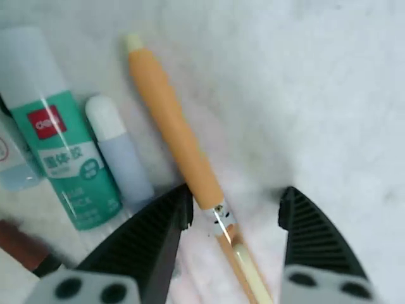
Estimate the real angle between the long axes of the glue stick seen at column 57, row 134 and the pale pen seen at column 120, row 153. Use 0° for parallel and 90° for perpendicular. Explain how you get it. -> Ends: upper column 4, row 28; lower column 103, row 224
Axis, lower to upper (right, down, forward): (-0.33, -0.90, -0.28)
Other ends: upper column 95, row 95; lower column 144, row 208
Other axis, lower to upper: (-0.32, -0.91, -0.26)
Result: 2°
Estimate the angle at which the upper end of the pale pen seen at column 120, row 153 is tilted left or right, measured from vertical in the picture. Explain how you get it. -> Ends: upper column 95, row 95; lower column 144, row 208
Result: Left by 24°
